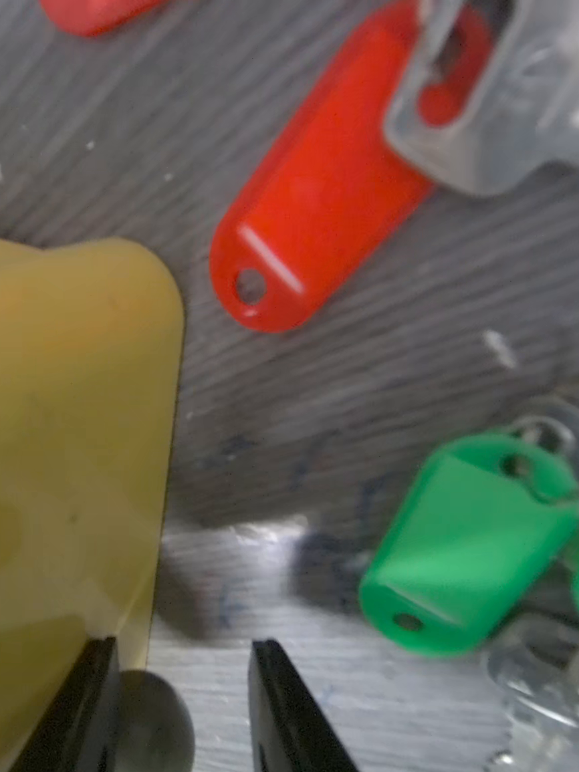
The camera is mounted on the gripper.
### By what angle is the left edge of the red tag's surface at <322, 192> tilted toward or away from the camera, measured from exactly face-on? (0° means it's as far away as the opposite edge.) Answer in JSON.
{"direction": "away", "degrees": 12}

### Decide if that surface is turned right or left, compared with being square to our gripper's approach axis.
Left.

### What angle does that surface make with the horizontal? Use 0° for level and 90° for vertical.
1°.

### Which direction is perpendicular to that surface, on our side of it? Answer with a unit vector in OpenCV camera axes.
x=-0.27, y=0.35, z=-0.90

